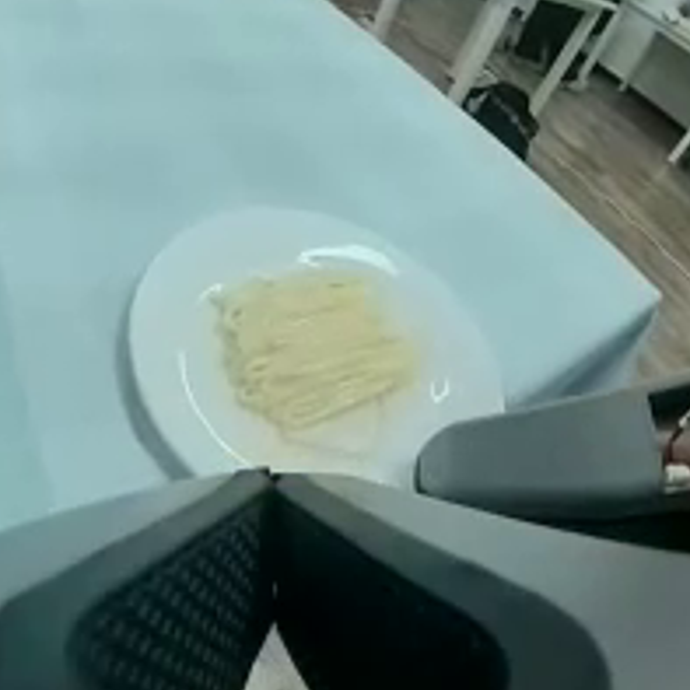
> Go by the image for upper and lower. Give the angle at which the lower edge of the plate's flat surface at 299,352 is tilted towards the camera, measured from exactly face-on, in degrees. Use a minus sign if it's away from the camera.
30
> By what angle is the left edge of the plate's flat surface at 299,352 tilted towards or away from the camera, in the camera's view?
towards by 22 deg
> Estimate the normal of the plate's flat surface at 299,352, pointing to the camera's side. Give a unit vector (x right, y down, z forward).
(0.39, -0.49, -0.78)
